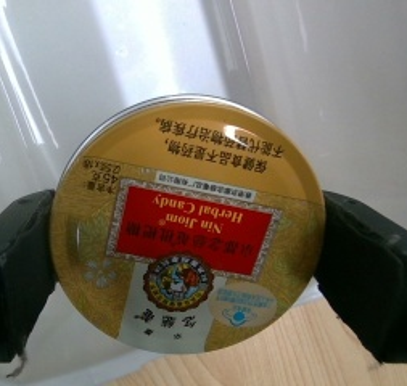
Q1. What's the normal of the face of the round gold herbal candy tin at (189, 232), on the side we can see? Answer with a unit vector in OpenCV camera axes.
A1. (0.16, 0.30, -0.94)

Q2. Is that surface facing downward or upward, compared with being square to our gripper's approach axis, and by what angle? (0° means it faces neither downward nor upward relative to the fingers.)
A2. 0°

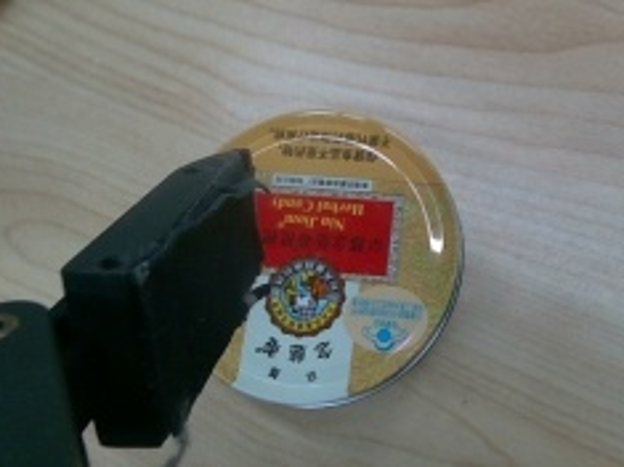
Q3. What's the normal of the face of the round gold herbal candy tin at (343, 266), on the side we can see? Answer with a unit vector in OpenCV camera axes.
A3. (-0.23, -0.21, -0.95)

